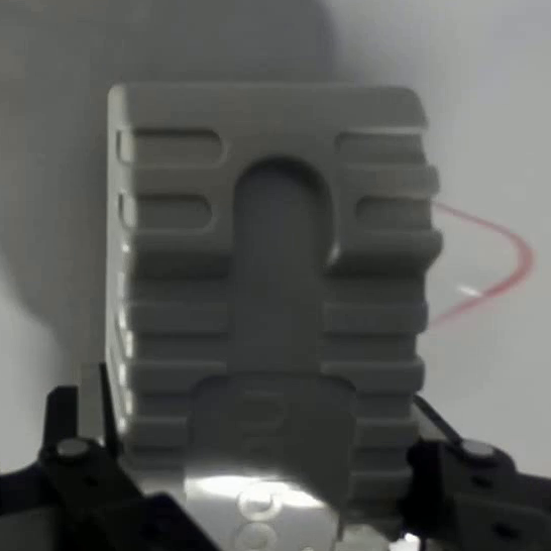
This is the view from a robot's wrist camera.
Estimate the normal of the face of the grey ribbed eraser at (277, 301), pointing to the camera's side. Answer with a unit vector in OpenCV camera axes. (0.28, 0.05, -0.96)
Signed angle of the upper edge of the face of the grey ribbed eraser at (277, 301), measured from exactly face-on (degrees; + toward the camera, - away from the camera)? 5
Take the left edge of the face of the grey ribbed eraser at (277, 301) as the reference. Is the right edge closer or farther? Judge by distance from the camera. farther
